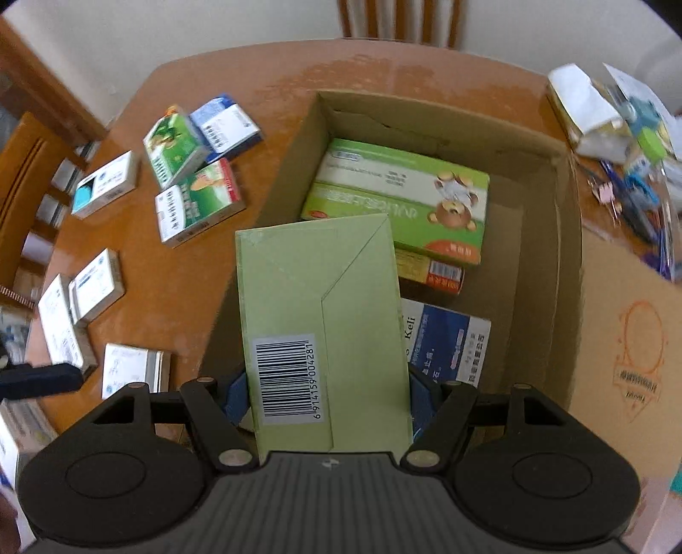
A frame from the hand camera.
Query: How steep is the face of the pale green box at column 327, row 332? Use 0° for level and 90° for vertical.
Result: 13°
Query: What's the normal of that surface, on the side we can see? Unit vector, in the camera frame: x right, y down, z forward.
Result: (0.05, -0.15, -0.99)
